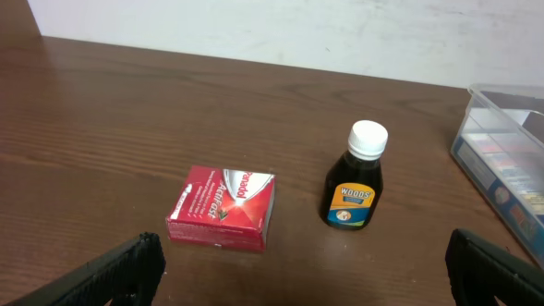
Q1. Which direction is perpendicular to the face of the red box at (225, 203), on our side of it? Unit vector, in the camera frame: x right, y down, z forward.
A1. x=0.02, y=-0.74, z=-0.68

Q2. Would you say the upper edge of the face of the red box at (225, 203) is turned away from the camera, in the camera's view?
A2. yes

